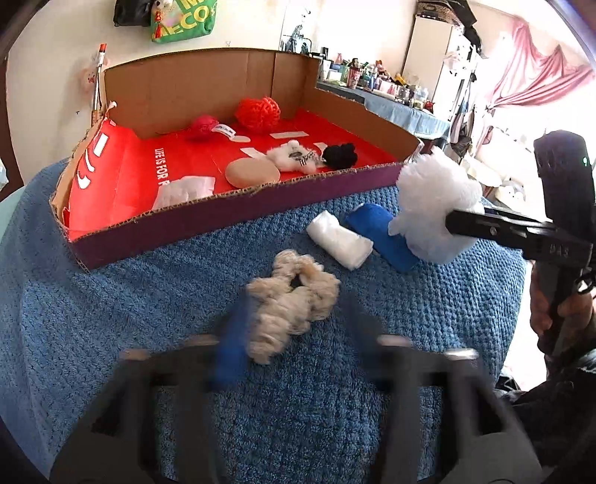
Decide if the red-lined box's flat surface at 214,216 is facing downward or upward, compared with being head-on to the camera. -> Downward.
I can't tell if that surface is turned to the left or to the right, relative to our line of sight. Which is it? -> To the right.
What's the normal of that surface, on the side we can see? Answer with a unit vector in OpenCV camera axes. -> (0.45, 0.84, -0.30)
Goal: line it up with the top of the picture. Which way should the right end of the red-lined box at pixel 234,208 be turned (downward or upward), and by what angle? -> Turn it downward by 15 degrees.
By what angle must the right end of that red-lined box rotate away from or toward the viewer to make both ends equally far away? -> Turn it toward the viewer by 26 degrees.
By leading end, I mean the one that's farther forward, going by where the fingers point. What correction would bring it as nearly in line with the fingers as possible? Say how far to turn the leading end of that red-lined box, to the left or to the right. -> Turn it to the left by 60 degrees.
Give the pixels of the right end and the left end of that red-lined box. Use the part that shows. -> 403,172 and 74,259
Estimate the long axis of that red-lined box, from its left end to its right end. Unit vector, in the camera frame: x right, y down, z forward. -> (0.84, -0.29, 0.45)
